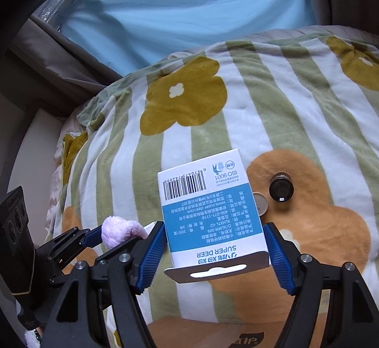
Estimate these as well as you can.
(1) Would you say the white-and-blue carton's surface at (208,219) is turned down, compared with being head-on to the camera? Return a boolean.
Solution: false
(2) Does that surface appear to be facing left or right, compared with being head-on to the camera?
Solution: left
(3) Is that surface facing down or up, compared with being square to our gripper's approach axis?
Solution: up
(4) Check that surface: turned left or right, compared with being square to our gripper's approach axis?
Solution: left
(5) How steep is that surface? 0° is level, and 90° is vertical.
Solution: 8 deg
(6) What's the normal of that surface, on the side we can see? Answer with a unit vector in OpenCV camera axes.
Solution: x=-0.37, y=-0.45, z=-0.81
